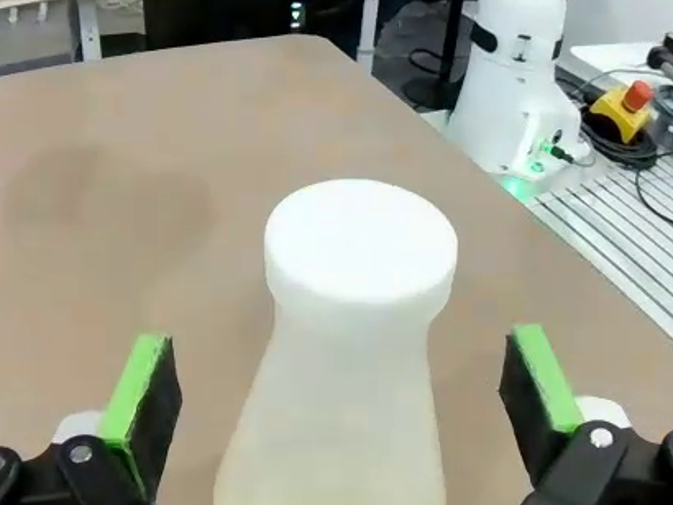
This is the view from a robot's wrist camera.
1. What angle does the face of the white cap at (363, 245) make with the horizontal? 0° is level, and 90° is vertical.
1 degree
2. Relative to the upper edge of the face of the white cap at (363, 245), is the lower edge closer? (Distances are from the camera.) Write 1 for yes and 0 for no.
1
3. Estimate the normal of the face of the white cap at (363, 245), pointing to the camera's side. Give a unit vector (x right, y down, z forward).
(0.05, -0.76, -0.64)
